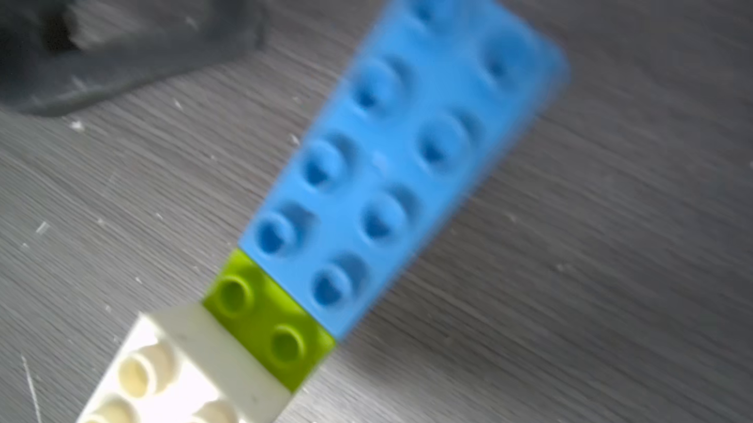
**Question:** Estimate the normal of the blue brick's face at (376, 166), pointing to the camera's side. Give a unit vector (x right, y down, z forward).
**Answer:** [-0.05, -0.16, -0.99]

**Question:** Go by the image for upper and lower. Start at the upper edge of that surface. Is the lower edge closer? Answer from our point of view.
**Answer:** yes

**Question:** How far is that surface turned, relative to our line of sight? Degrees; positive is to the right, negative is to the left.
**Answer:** -4

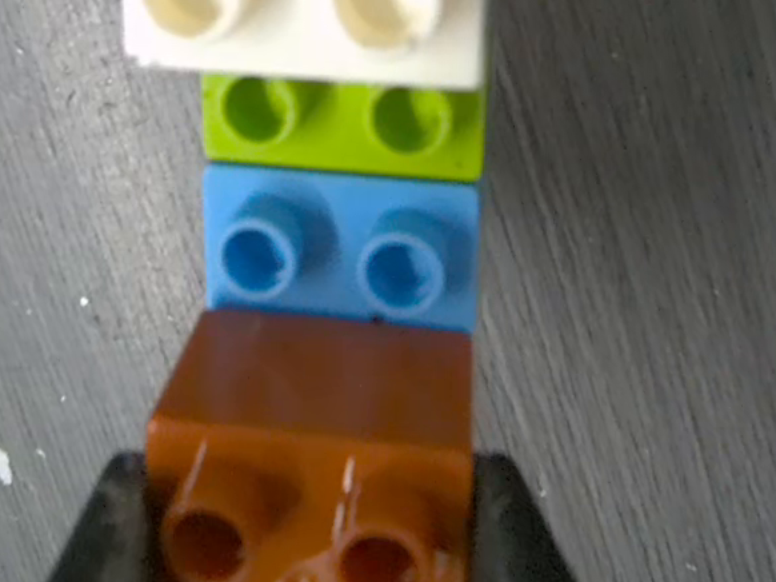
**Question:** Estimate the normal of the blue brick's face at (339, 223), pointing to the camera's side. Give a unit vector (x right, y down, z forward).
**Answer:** [-0.10, 0.55, -0.83]

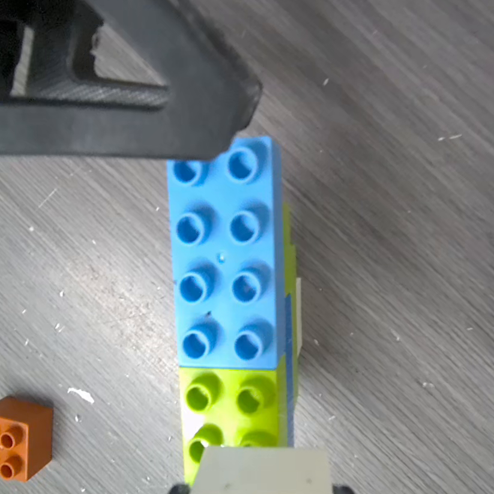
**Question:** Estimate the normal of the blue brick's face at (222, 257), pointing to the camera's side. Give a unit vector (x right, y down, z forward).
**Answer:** [-0.19, -0.03, -0.98]

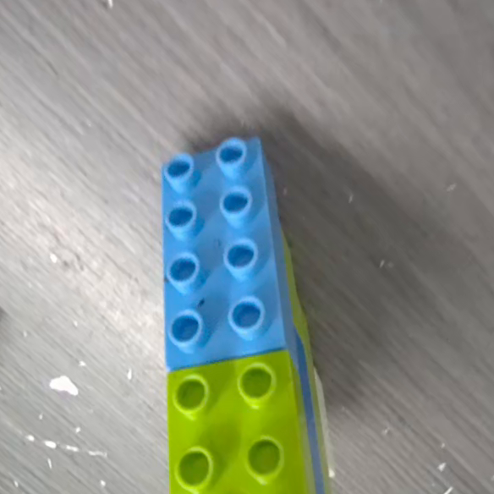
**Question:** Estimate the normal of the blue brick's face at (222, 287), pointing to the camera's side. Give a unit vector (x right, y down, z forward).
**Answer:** [-0.24, -0.52, -0.82]

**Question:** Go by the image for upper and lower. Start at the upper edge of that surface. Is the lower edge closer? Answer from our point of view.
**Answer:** yes

